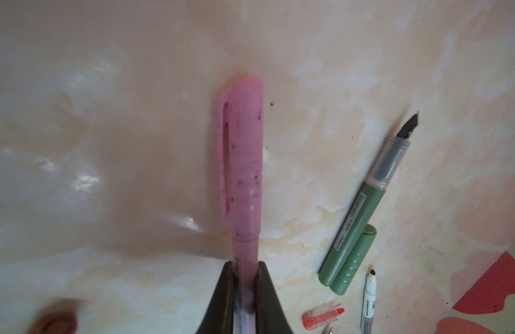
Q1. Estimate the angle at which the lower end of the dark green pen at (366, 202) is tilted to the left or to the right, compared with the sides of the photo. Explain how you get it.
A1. Ends: lower (322, 284); upper (415, 112)
Result: left by 28 degrees

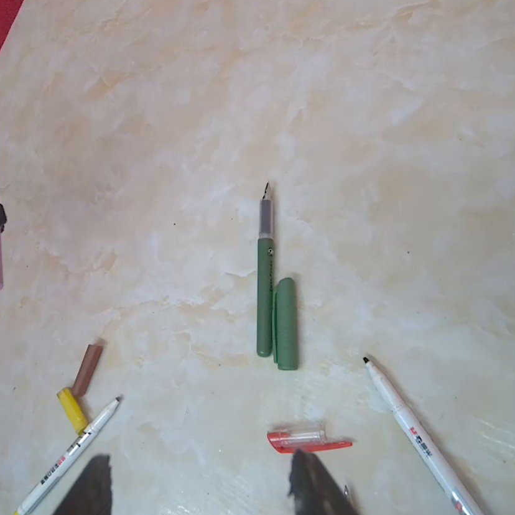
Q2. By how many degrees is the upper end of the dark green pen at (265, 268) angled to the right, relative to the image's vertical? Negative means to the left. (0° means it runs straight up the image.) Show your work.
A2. Ends: upper (266, 183); lower (264, 356)
Result: 1

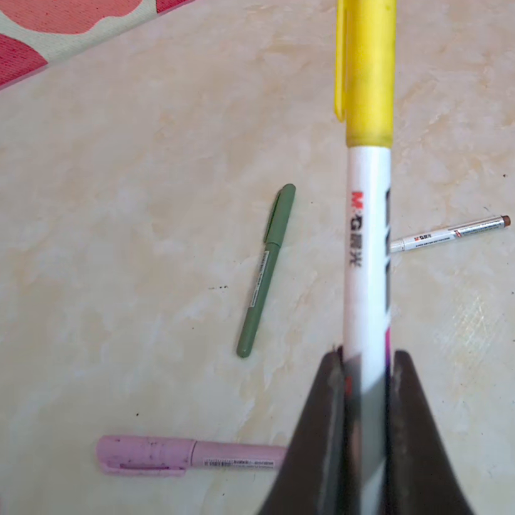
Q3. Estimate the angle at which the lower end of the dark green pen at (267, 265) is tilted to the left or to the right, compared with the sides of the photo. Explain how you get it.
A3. Ends: lower (242, 357); upper (289, 183)
Result: left by 15 degrees

